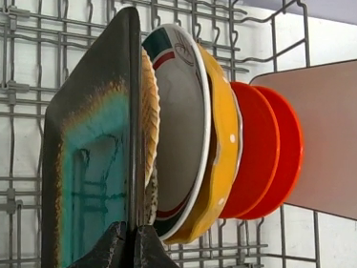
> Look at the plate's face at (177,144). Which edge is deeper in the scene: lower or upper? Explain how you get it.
Normal (right, down, forward): [-0.87, -0.17, -0.47]
Result: Upper
